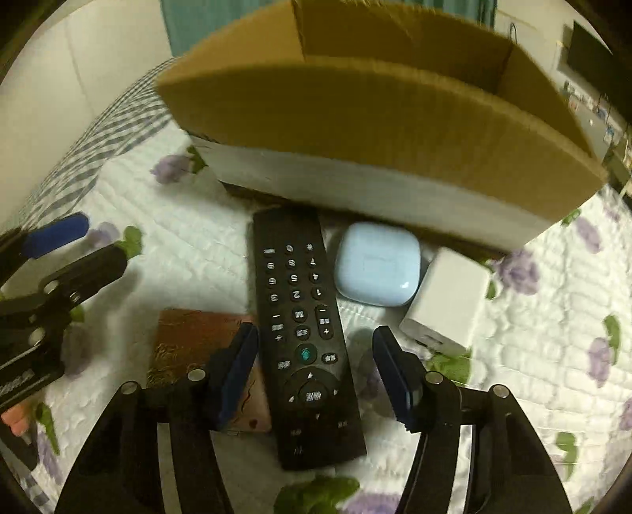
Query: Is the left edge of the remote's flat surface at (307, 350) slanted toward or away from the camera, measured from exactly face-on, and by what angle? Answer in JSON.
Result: {"direction": "none", "degrees": 0}
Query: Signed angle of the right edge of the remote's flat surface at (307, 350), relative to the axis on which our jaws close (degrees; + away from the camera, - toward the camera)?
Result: 2
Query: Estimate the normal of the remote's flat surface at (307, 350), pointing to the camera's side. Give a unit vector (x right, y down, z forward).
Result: x=0.03, y=-0.46, z=-0.88
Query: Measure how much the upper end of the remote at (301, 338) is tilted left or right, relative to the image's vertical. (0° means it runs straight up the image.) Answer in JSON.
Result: {"direction": "left", "degrees": 10}
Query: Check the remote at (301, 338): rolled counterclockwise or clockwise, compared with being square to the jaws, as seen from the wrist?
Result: counterclockwise
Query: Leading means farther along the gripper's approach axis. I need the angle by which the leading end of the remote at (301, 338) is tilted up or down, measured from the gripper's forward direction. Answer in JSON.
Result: {"direction": "up", "degrees": 50}
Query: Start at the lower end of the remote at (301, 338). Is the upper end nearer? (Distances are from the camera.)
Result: no
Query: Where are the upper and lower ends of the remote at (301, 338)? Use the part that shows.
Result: (280, 206) and (326, 467)
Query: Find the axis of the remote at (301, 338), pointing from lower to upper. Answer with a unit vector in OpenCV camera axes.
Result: x=-0.18, y=-0.88, z=0.45
